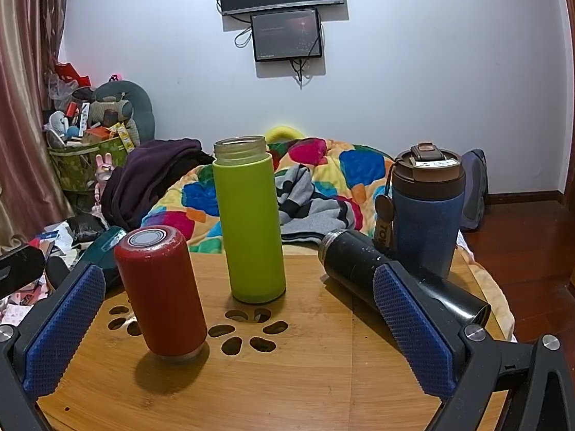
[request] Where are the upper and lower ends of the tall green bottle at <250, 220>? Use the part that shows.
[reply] <238, 137> and <261, 303>
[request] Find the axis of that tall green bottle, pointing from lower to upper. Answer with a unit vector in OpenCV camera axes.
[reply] [-0.09, -0.92, -0.38]
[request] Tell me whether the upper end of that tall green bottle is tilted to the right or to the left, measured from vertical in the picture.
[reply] to the left
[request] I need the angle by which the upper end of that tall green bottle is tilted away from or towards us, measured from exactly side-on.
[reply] towards us by 24 deg
